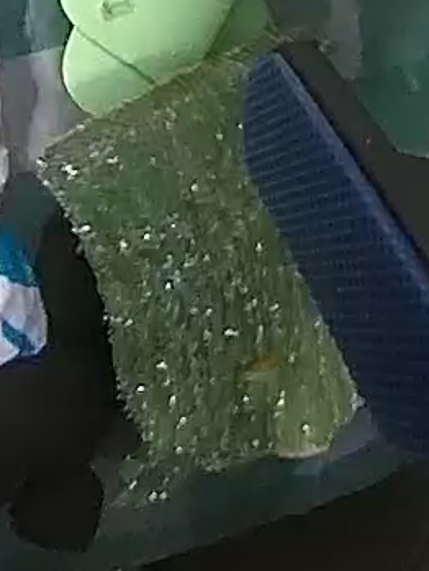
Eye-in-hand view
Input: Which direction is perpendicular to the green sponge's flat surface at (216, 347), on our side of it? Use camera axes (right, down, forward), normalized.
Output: [0.63, 0.26, -0.73]
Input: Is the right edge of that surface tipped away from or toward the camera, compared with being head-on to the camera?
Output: away from the camera
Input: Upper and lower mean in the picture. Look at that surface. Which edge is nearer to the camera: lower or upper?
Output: the upper edge
